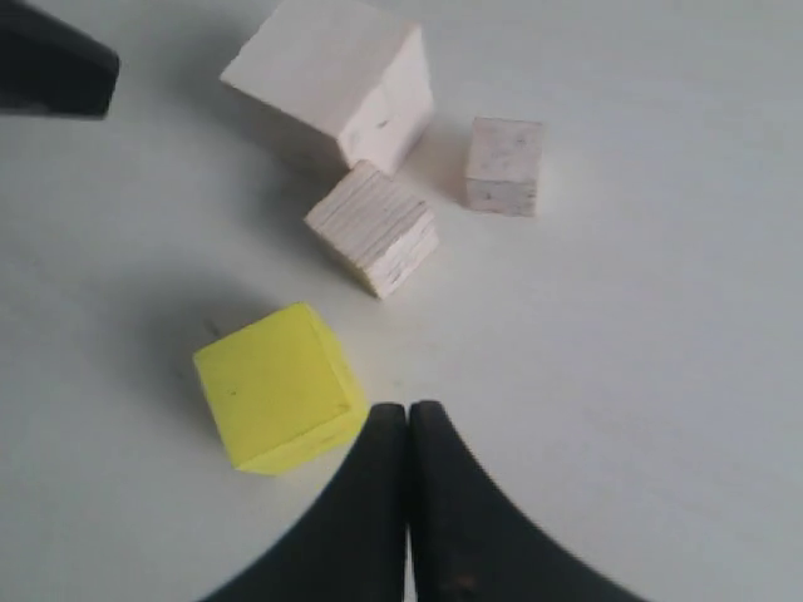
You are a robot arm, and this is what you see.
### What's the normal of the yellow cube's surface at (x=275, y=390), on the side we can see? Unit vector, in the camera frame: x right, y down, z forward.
[-0.15, -0.34, -0.93]

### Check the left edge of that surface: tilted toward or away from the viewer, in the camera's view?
away

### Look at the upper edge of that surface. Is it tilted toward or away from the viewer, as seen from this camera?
away

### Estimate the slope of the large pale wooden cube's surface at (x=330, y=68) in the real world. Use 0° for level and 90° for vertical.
1°

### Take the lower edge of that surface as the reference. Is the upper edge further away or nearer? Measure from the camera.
further away

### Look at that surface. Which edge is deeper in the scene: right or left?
left

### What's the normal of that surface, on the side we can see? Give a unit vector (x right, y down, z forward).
[-0.14, -0.33, -0.93]

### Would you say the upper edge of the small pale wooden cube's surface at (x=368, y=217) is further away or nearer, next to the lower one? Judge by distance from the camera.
further away

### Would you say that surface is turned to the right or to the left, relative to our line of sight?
left

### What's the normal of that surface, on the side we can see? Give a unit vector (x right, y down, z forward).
[-0.18, -0.30, -0.94]

